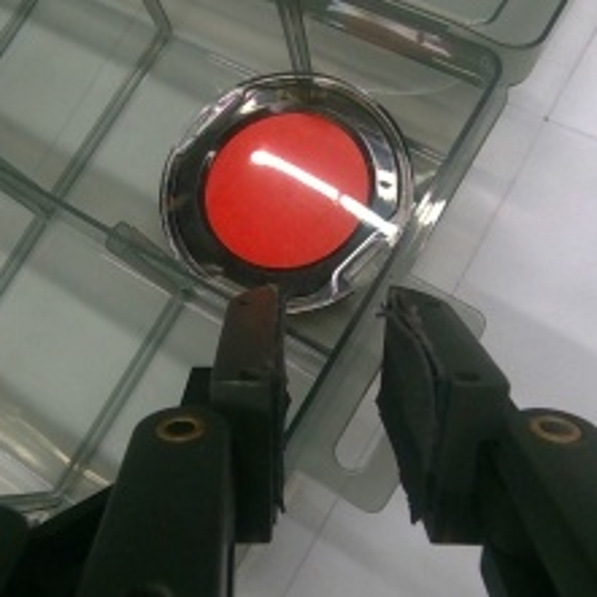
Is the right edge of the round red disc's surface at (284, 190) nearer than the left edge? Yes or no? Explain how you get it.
Normal (right, down, forward): x=-0.14, y=-0.23, z=-0.96
Result: Yes
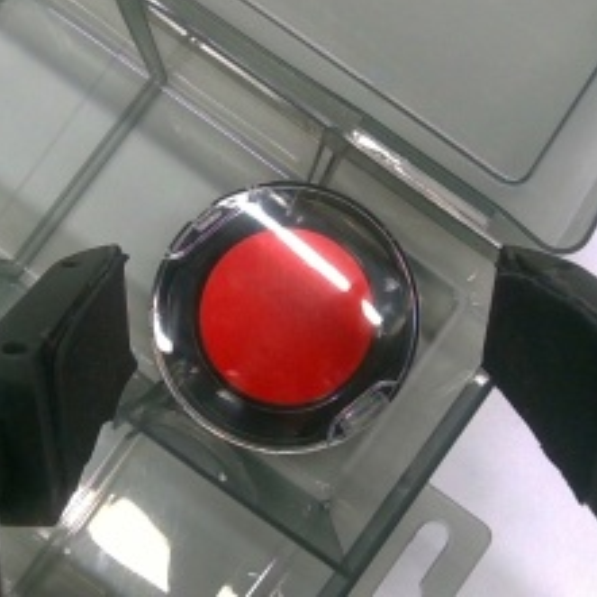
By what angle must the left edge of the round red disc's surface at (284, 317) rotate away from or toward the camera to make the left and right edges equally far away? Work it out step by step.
Normal (right, down, forward): x=0.05, y=-0.02, z=-1.00
Result: Turn it 2 deg away from the camera
